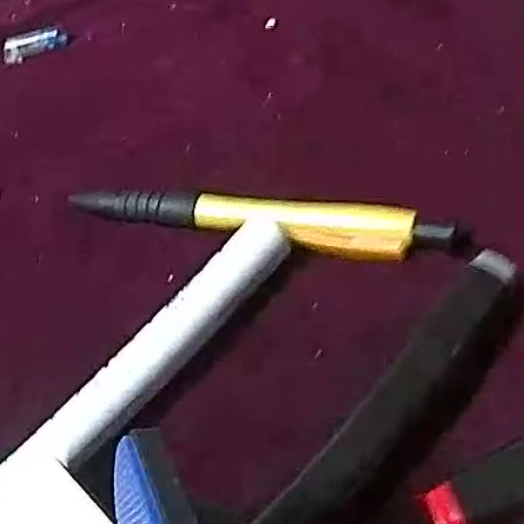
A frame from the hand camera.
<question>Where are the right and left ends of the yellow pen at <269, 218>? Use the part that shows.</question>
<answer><465, 243> and <70, 197></answer>
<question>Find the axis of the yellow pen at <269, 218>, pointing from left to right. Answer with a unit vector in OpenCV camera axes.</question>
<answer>[0.90, 0.13, -0.42]</answer>
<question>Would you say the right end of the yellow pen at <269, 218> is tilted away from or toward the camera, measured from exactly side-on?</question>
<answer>toward the camera</answer>
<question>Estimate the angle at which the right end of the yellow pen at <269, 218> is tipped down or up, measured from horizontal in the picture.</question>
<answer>down by 7°</answer>
